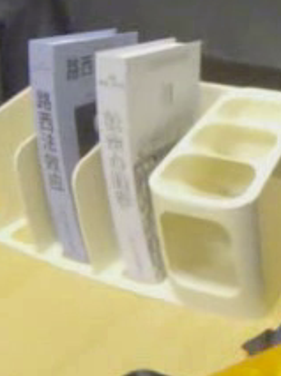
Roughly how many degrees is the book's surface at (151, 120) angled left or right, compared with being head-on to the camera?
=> Right by 64°
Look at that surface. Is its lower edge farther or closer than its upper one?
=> Farther
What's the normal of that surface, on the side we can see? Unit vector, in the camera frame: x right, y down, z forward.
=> (0.89, 0.12, -0.44)
